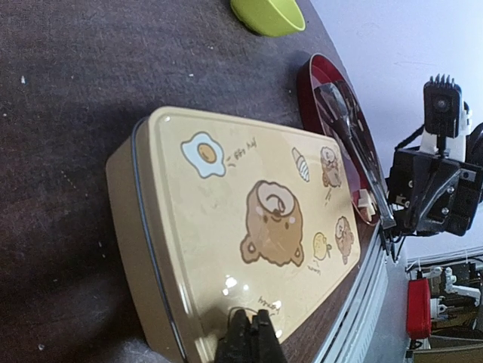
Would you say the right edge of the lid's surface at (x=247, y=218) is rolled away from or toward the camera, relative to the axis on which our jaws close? Away from the camera
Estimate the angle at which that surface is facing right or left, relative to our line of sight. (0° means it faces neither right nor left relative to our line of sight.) Right by 48°
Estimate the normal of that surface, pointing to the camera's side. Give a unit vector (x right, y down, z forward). x=0.72, y=-0.23, z=-0.66
